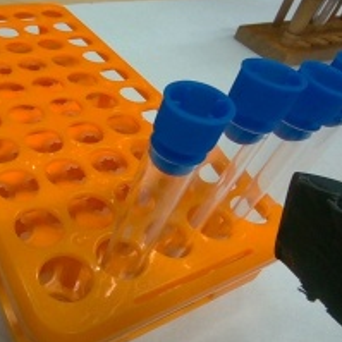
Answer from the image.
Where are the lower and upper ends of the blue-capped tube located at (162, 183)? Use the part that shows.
(116, 276) and (209, 86)

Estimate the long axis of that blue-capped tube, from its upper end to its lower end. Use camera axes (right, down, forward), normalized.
(-0.31, 0.64, 0.71)

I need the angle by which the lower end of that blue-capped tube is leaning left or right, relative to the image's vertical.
left by 26 degrees

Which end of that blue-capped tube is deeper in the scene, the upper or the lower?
the lower end

